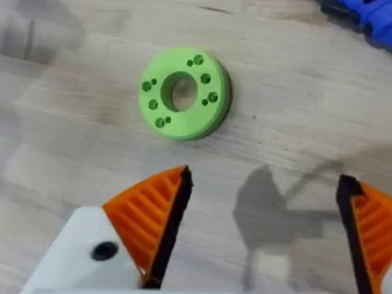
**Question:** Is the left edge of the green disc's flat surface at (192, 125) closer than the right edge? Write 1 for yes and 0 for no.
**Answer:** 0

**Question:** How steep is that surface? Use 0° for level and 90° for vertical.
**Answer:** 0°

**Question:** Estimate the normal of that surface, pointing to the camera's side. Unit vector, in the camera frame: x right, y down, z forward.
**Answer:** [-0.41, -0.07, -0.91]

